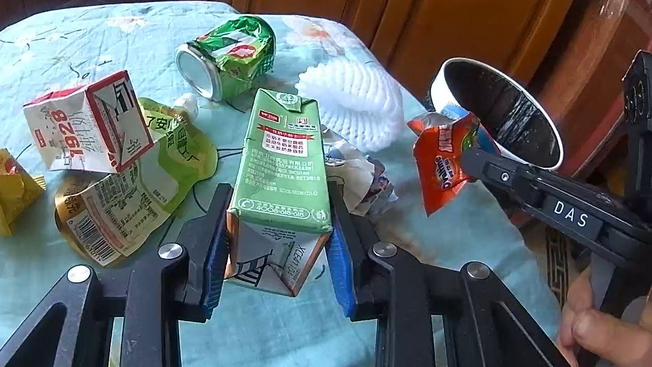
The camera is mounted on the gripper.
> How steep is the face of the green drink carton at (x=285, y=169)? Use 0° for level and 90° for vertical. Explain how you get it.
Normal (right, down, forward): (0.32, -0.62, -0.71)
Up: (0.28, -0.57, -0.77)
Result: 5 deg
